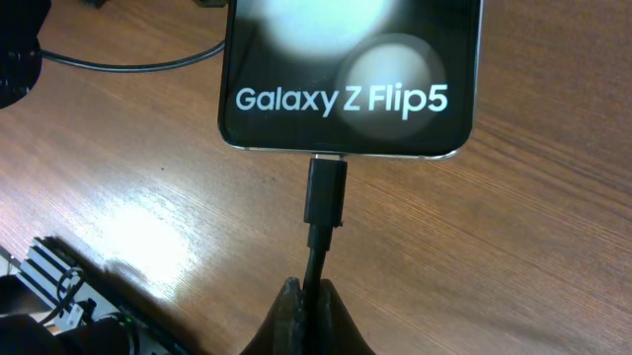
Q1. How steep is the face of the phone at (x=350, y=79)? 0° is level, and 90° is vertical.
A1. 8°

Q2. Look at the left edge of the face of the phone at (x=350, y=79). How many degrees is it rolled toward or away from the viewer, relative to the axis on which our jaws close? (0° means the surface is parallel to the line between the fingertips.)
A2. away by 12°

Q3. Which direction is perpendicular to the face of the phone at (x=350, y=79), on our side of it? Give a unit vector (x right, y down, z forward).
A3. (-0.20, -0.02, -0.98)

